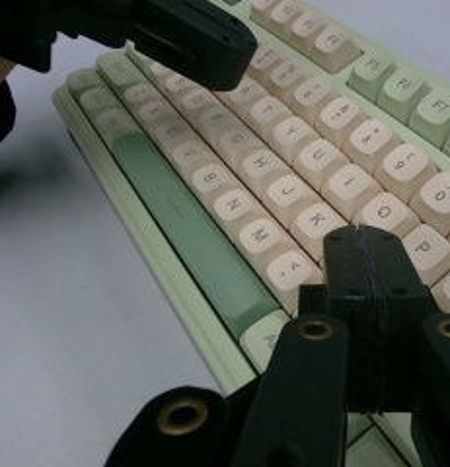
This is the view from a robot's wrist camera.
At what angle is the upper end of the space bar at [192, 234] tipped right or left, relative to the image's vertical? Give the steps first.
Ends: upper [123, 136]; lower [256, 324]
Result: 35 deg left
